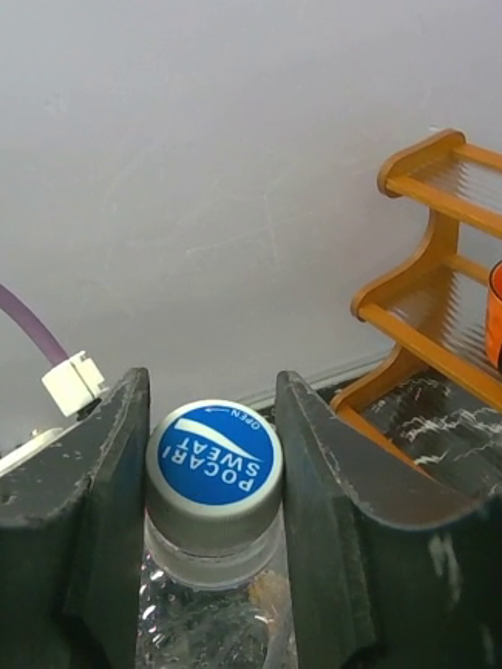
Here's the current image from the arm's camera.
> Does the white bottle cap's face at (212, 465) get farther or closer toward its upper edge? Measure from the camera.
farther
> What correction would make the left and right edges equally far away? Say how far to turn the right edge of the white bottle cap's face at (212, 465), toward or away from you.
turn it 1 degree toward me
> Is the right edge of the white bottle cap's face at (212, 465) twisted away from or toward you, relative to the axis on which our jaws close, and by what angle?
2 degrees away from me
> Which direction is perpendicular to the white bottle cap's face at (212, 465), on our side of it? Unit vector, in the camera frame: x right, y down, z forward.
x=0.07, y=-0.59, z=-0.80
